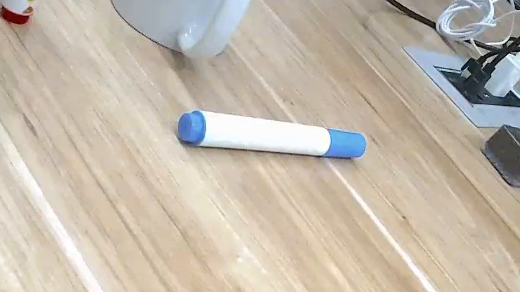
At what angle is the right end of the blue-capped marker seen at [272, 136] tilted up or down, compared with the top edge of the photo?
6° down

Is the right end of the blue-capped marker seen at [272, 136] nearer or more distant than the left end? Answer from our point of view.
more distant

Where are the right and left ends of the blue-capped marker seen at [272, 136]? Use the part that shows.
[366, 147] and [177, 125]

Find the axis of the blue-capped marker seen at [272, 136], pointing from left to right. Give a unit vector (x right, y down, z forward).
(0.77, 0.07, 0.63)

